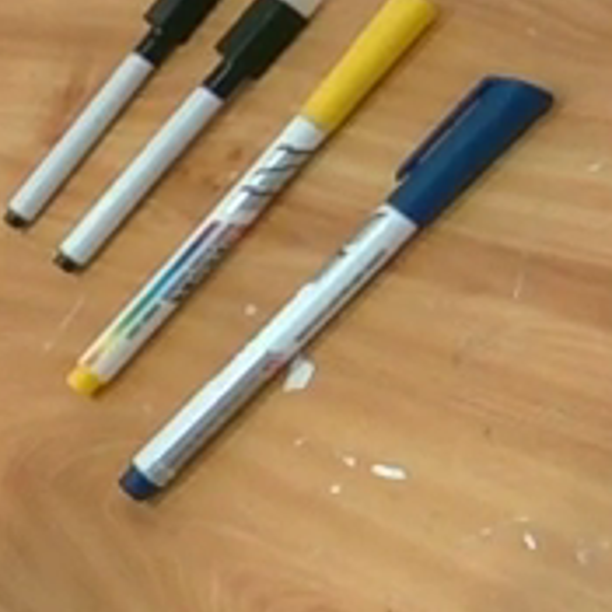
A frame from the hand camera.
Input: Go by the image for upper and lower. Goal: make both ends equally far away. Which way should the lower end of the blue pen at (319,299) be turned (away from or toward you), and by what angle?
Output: Turn it toward me by 2 degrees
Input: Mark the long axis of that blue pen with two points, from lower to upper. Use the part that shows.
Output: (128,493) and (532,82)
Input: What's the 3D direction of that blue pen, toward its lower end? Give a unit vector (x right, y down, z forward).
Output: (-0.66, 0.75, 0.04)
